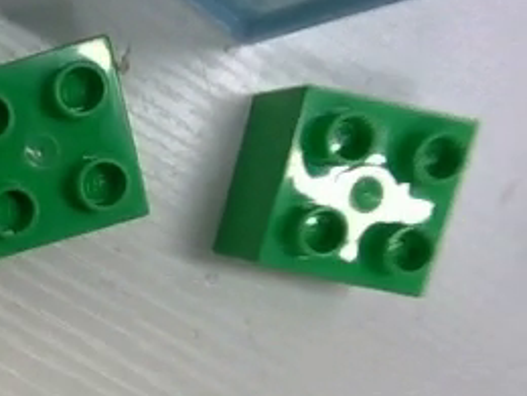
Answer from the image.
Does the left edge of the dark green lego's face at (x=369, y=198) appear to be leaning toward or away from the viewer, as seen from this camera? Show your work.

Normal (right, down, forward): [0.38, 0.03, -0.92]
Result: Toward.

